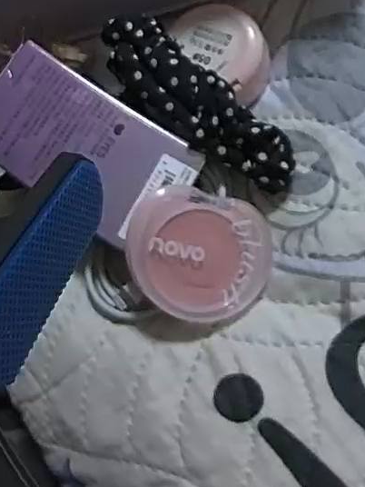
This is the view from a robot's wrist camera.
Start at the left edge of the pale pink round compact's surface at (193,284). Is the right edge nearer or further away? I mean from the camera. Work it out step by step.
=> Normal (right, down, forward): x=0.24, y=0.04, z=-0.97
Result: Further away
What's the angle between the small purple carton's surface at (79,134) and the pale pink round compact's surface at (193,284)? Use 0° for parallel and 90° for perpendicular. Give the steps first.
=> Normal (right, down, forward): x=-0.01, y=-0.04, z=-1.00
Other normal: x=0.24, y=0.04, z=-0.97
Result: 15°
